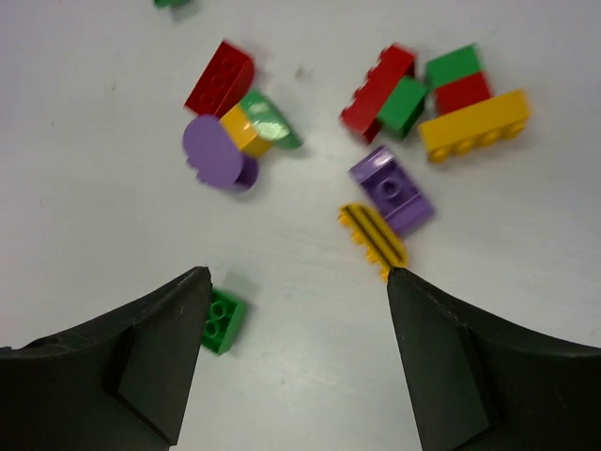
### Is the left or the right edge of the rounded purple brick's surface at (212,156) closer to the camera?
right

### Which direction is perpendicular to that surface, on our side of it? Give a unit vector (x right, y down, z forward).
[-0.27, -0.02, -0.96]

